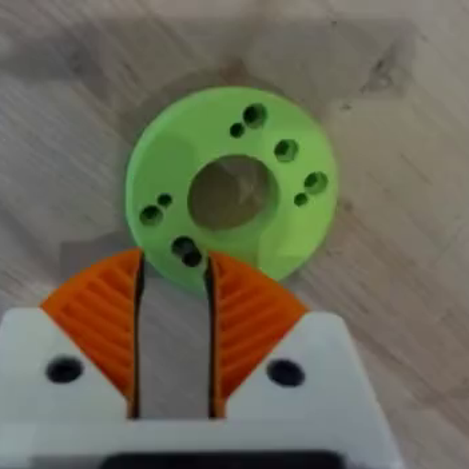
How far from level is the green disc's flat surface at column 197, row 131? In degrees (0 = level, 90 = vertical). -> 3 degrees
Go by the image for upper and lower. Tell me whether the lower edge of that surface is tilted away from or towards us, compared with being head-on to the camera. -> Away from us
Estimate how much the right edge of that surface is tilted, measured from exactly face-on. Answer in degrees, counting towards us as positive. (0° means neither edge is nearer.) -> -9
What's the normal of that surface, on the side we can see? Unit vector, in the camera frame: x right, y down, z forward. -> (0.22, 0.36, -0.91)
